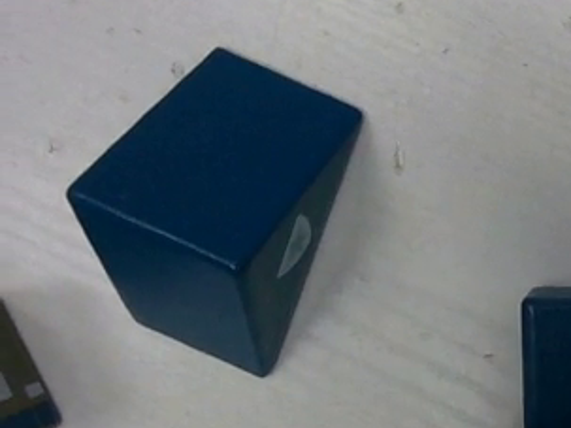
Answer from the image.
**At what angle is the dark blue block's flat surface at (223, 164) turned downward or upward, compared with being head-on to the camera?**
39° upward.

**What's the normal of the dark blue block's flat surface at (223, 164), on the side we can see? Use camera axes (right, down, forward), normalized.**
(-0.06, -0.59, -0.81)

